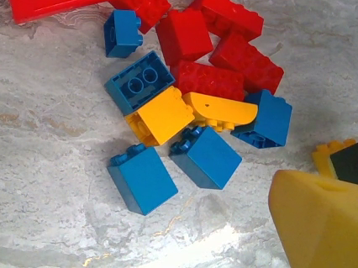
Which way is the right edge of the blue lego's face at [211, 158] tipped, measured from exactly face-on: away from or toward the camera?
away
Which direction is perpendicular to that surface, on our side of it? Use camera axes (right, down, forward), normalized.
x=0.45, y=-0.11, z=-0.89
